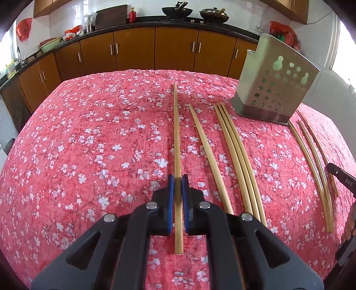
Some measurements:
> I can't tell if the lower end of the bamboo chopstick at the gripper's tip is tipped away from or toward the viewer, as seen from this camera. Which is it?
toward the viewer
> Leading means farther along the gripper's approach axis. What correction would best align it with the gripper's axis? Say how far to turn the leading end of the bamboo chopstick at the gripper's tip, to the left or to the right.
turn it 1° to the right
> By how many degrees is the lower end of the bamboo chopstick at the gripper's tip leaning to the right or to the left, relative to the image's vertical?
1° to the right
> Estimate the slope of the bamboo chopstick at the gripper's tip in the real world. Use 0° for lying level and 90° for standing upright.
1°
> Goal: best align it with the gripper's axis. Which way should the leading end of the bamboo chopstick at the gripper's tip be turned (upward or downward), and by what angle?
turn it 35° downward
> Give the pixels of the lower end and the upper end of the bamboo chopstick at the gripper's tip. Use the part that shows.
(179, 253) and (175, 82)
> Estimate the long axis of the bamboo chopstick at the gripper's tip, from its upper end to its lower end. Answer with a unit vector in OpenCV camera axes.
(0.02, 0.77, -0.64)
